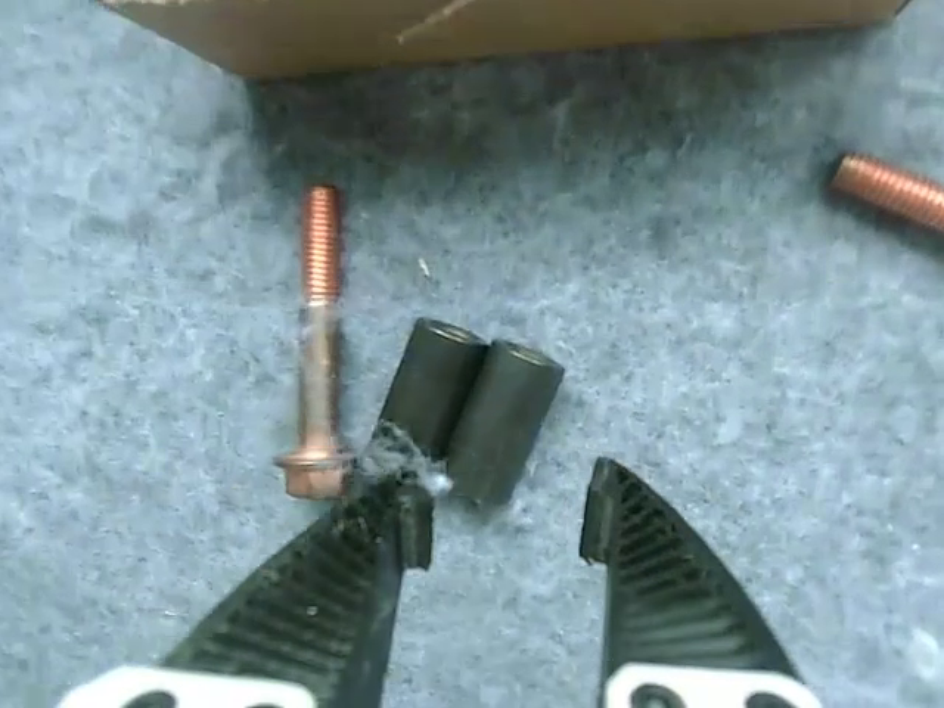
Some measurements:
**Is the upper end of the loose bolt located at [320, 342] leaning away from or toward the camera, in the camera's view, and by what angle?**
3 degrees away from the camera.

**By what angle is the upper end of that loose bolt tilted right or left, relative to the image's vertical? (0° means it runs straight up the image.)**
1 degree right.

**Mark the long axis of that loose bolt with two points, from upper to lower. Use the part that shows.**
[321, 185] and [318, 498]

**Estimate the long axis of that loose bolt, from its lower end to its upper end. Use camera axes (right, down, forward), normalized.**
(0.00, -1.00, 0.04)

